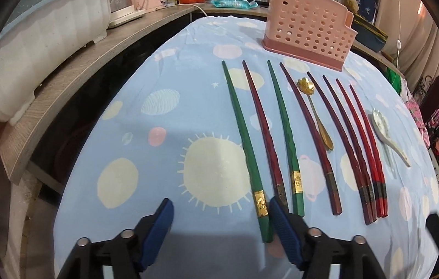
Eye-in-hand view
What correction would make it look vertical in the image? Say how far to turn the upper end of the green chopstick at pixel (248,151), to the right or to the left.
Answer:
Turn it 14 deg right.
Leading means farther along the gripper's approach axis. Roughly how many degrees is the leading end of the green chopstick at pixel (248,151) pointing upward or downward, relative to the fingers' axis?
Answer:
44 deg up.
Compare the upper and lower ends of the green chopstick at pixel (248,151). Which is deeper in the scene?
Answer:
Upper.
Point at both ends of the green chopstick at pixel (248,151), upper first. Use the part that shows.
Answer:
(223,60) and (268,243)
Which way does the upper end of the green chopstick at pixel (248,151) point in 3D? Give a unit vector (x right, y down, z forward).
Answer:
(-0.12, -0.80, 0.58)
